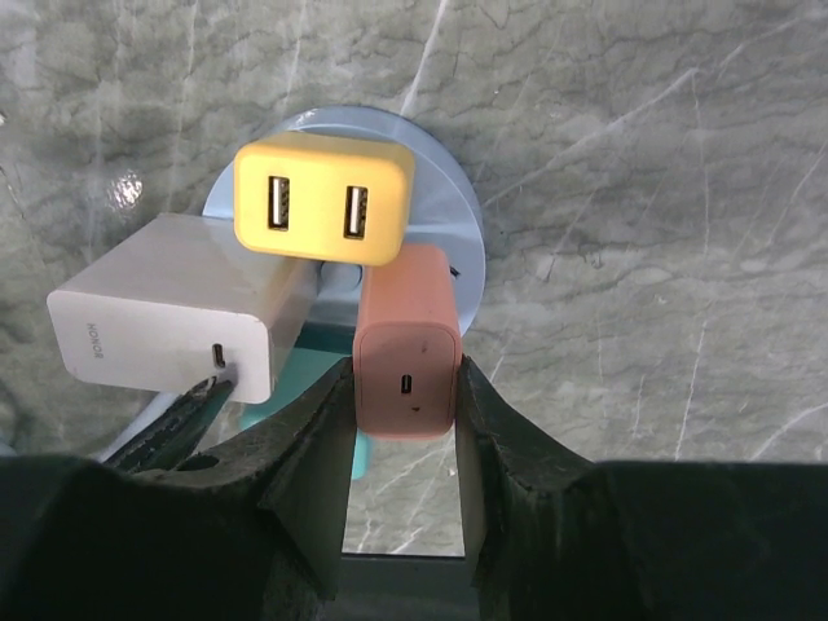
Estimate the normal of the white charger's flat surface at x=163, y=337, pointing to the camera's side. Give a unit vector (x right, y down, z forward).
(-0.08, 0.48, -0.87)
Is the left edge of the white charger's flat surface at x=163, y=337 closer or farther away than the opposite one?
farther away
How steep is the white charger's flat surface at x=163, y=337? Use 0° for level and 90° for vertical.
2 degrees
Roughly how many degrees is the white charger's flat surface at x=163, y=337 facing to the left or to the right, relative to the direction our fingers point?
3 degrees left
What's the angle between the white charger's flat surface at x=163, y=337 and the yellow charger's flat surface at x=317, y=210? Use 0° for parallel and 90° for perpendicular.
7 degrees
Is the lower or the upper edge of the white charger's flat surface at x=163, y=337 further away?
lower
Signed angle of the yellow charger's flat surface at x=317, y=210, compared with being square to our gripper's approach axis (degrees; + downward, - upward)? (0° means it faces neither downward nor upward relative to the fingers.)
-28
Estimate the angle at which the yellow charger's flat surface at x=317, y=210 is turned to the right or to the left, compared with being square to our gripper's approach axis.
0 degrees
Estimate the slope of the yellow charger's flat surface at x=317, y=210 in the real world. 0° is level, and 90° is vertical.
9 degrees
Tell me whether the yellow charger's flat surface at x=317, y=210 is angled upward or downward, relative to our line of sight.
down
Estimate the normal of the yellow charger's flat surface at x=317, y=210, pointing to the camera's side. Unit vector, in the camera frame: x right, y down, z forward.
(-0.02, 0.38, -0.92)
